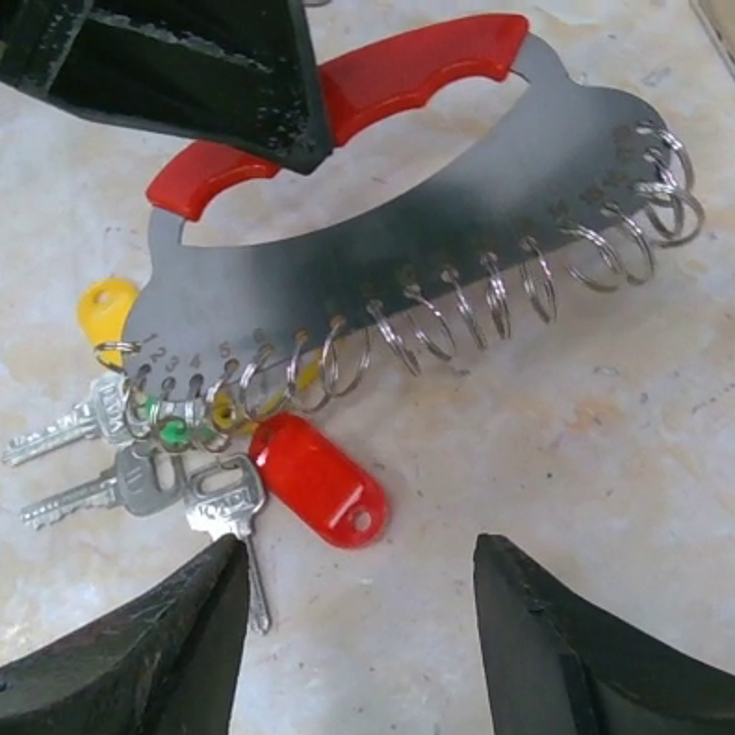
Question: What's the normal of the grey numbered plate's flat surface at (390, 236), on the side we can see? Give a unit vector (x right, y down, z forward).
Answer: (-0.27, -0.39, -0.88)

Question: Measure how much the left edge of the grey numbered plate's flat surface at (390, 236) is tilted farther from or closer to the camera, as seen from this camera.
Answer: 17° farther from the camera

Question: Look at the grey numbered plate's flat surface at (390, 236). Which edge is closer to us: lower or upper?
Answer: The lower edge

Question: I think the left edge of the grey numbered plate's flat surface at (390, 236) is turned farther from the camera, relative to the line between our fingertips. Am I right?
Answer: Yes

